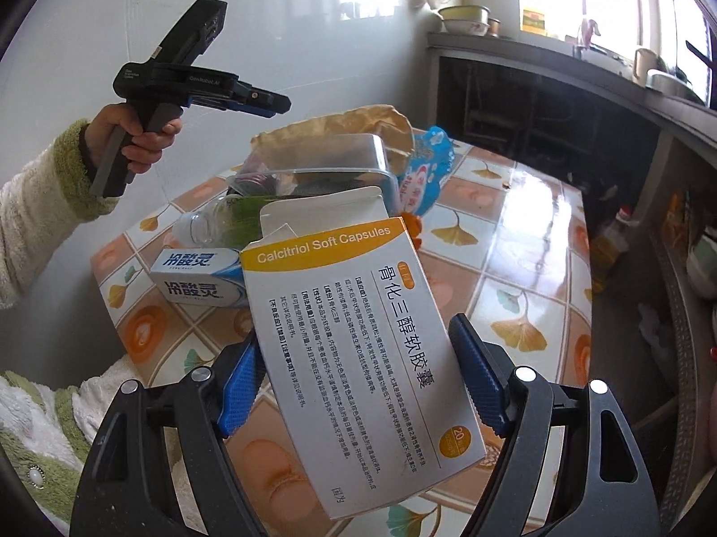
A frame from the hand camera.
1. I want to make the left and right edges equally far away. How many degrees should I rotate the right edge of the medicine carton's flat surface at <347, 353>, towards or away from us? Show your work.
Normal (right, down, forward): (0.06, -0.40, -0.92)
Result: turn it 1 degree towards us
